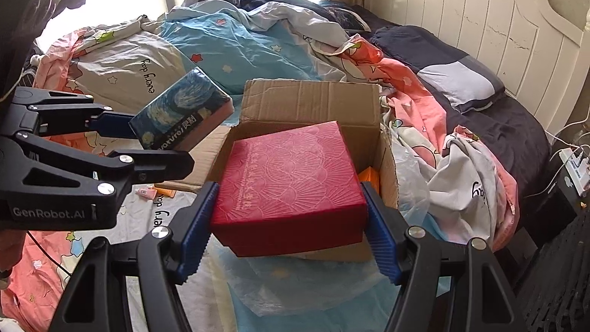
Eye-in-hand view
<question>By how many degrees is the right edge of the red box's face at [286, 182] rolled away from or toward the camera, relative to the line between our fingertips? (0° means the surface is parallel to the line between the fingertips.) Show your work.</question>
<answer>Normal (right, down, forward): [-0.20, -0.73, -0.65]
Line between the fingertips: [1.00, 0.00, 0.04]
Result: 13° toward</answer>
